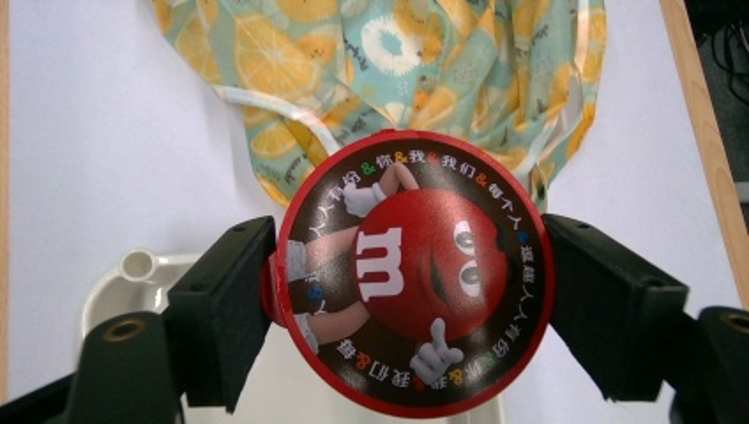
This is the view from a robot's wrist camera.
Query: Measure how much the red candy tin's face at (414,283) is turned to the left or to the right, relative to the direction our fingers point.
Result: 3° right
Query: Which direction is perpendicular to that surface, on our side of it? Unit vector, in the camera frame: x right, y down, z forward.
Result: x=0.05, y=-0.07, z=-1.00
